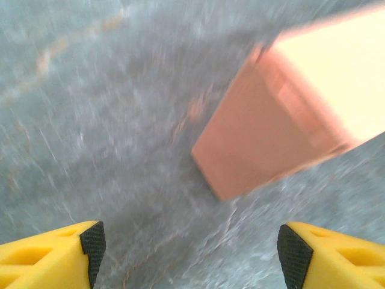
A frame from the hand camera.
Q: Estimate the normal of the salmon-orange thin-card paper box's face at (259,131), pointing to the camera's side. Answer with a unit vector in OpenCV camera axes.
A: [-0.85, 0.40, -0.34]
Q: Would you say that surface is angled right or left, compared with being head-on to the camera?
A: Left
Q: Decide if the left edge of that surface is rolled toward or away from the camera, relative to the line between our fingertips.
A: Away from the camera
